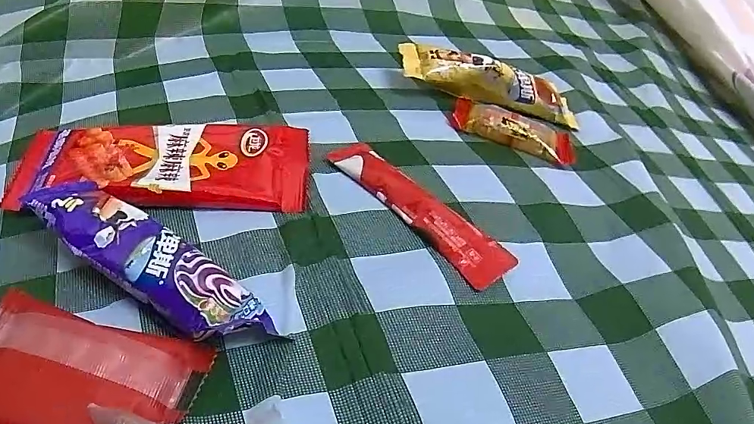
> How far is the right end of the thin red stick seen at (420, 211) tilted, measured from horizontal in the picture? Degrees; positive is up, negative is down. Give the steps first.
Ends: right (503, 281); left (334, 145)
Result: -39
